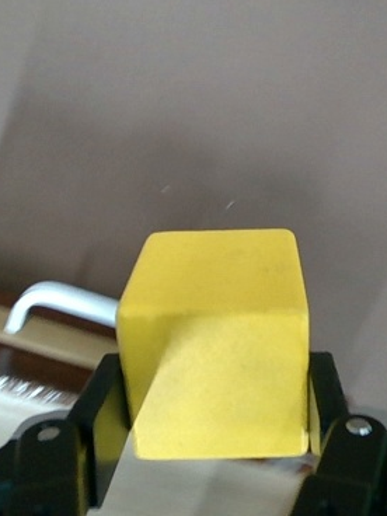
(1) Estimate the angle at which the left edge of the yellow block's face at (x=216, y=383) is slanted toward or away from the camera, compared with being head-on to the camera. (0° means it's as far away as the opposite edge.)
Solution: 7° away from the camera
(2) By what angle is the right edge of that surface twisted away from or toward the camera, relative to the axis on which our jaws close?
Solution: 3° toward the camera
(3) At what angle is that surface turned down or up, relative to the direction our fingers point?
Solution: 9° down
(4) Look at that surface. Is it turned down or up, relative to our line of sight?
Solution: Down
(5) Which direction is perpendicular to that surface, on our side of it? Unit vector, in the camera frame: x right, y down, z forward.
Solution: x=-0.14, y=0.40, z=-0.91
